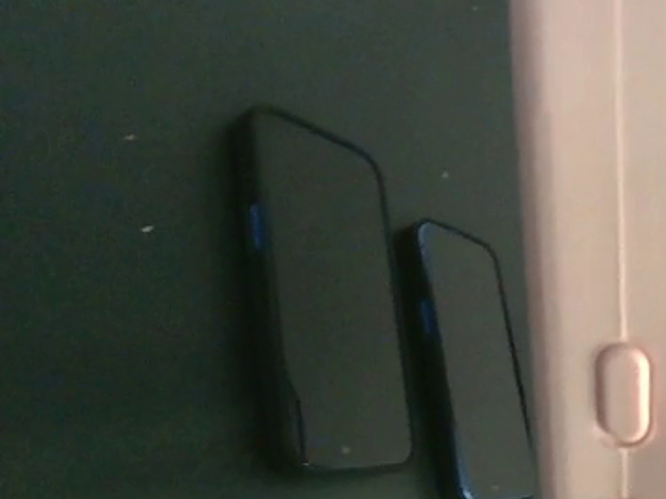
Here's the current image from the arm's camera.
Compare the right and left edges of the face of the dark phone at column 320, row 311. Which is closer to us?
Left
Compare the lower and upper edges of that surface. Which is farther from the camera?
Upper
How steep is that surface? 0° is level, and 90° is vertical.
1 deg
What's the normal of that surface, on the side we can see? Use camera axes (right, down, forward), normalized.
(0.71, -0.29, -0.64)
